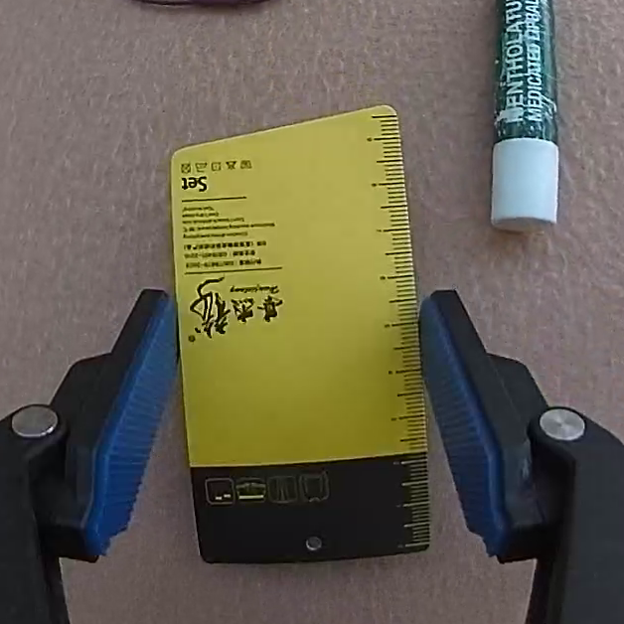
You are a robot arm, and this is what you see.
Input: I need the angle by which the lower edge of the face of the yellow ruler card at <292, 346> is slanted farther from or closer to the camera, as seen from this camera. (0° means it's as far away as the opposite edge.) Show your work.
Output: Normal (right, down, forward): (-0.06, 0.01, -1.00)
Result: farther from the camera by 4 degrees
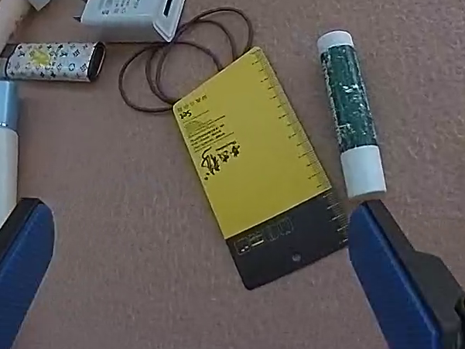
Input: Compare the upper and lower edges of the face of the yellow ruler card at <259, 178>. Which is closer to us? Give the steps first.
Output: Normal (right, down, forward): (-0.29, -0.19, -0.94)
Result: the lower edge
